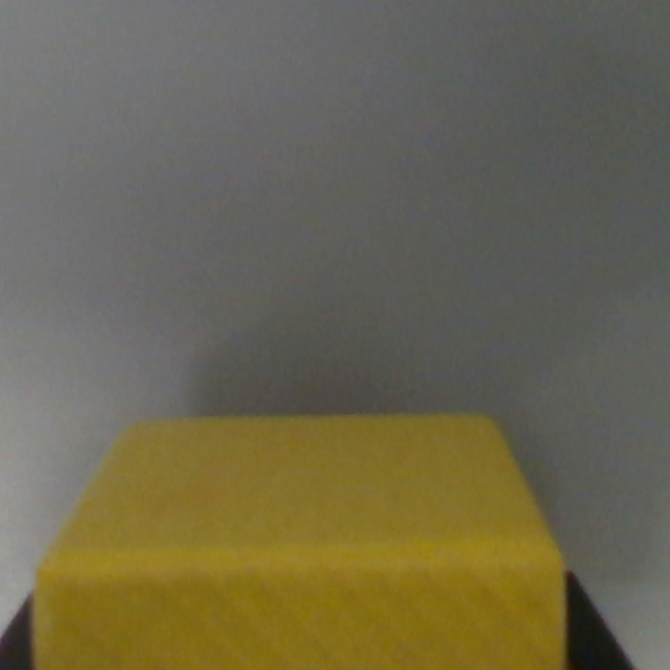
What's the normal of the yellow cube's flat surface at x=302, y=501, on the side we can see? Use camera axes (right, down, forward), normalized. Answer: [0.00, -0.98, -0.21]
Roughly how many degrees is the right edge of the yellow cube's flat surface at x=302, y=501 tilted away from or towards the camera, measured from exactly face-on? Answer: towards the camera by 1 deg
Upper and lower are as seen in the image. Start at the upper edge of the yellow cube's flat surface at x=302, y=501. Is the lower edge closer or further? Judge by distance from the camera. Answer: closer
